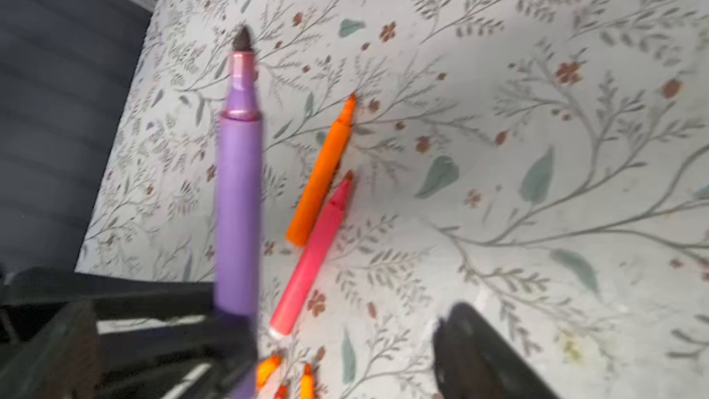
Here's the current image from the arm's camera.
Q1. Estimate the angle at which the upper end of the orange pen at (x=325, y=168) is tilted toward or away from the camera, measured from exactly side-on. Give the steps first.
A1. Ends: upper (x=355, y=94); lower (x=293, y=244)
Axis, lower to upper (right, down, forward): [0.41, -0.91, -0.01]
Result: 1° away.

